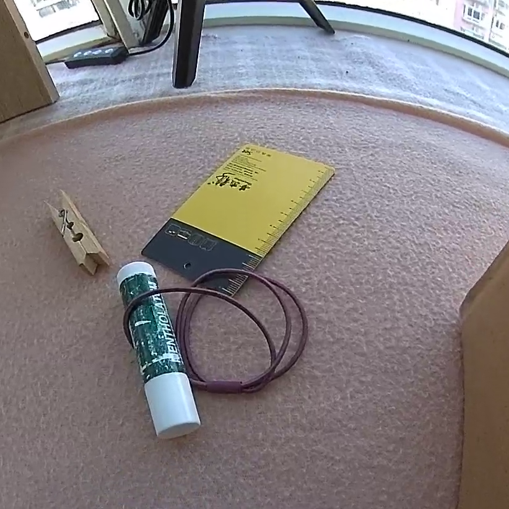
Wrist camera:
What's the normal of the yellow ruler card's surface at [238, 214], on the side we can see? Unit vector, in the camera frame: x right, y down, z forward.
[-0.05, -0.61, -0.79]
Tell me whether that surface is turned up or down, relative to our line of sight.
up
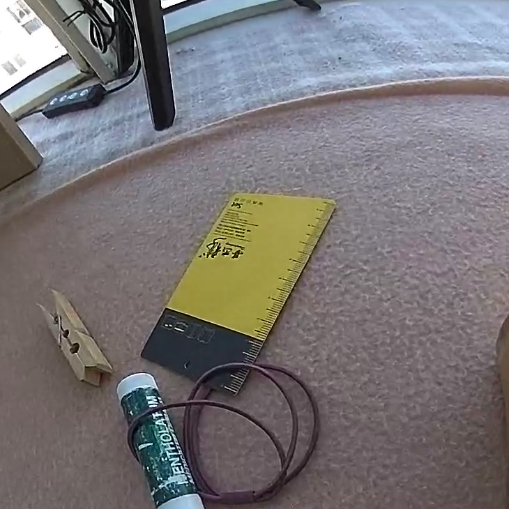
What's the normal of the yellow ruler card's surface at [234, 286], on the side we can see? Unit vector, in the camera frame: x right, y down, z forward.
[-0.29, -0.59, -0.76]
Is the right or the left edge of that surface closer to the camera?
the right edge
